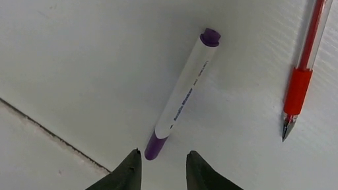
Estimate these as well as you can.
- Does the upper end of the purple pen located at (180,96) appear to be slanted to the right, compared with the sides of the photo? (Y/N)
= Y
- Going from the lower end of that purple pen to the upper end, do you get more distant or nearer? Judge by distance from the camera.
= nearer
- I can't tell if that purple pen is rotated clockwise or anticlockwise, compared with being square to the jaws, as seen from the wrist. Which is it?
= clockwise
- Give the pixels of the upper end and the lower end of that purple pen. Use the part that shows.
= (214,30) and (147,159)
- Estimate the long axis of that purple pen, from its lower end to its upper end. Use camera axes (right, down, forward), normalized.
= (0.37, -0.76, -0.53)
